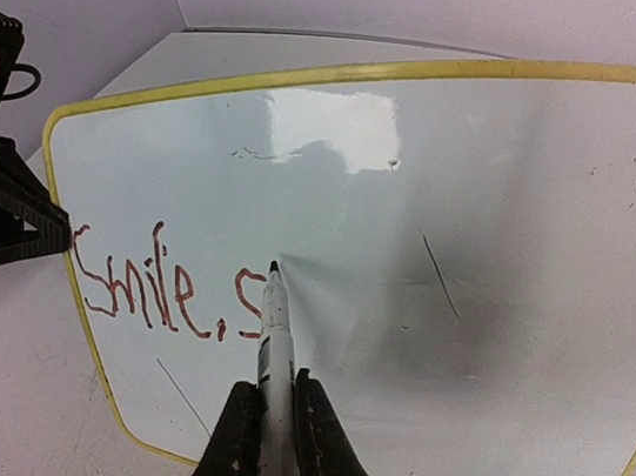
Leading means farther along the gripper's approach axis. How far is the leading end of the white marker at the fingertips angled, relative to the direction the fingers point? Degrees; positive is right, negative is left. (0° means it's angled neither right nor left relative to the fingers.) -1
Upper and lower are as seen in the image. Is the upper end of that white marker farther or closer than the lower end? farther
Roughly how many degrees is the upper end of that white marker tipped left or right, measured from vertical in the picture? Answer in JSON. {"direction": "left", "degrees": 2}
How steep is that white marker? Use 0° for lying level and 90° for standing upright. 32 degrees
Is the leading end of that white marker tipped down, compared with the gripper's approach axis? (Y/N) Y
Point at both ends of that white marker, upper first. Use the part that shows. [273, 261] and [280, 475]
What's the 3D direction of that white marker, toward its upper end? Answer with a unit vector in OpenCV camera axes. [-0.12, -0.34, 0.93]
